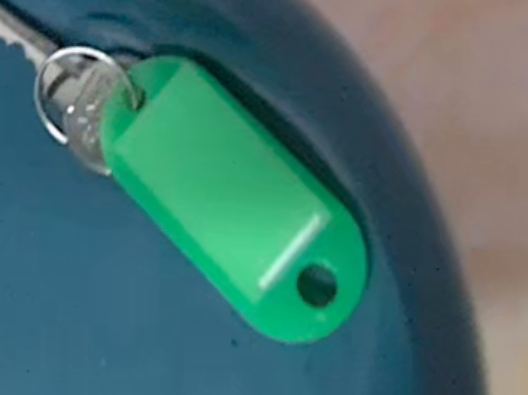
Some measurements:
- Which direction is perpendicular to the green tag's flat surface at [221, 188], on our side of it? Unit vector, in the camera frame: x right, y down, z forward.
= x=-0.21, y=0.05, z=-0.98
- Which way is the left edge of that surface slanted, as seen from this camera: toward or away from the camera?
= Away.
